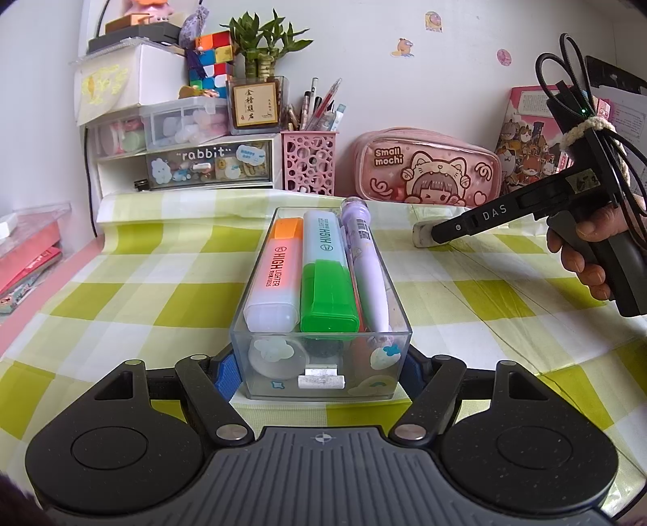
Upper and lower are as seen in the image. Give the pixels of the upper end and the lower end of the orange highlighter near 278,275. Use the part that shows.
291,215 and 267,335
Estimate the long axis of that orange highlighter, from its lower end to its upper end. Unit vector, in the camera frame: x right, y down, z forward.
x=-0.03, y=-0.48, z=0.88
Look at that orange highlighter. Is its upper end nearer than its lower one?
no
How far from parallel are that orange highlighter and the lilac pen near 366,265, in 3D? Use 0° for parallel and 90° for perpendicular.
5°
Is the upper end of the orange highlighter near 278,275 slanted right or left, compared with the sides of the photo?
right
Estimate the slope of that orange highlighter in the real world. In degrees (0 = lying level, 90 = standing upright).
0°
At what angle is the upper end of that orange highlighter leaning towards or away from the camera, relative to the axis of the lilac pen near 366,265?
away by 5°
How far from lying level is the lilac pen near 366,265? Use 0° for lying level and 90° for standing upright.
6°
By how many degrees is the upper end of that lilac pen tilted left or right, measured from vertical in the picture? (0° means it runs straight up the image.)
left by 12°
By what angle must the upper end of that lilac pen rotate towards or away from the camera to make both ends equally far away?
turn it towards the camera by 59°
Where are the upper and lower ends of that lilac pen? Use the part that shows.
350,197 and 380,333
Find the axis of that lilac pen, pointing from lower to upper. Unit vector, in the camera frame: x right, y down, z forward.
x=-0.01, y=-0.56, z=0.83
